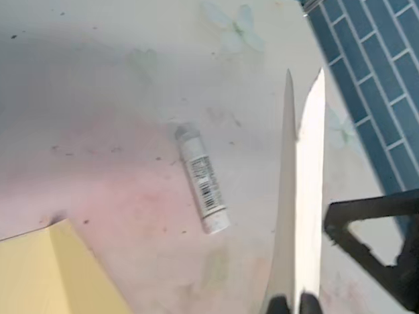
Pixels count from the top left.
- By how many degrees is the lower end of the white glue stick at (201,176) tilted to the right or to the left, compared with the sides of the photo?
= Right by 19 deg.
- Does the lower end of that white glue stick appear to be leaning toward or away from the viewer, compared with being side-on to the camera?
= Toward.
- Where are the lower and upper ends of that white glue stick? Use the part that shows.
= (219,231) and (183,123)
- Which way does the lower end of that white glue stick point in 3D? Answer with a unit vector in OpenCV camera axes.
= x=0.36, y=0.91, z=-0.22
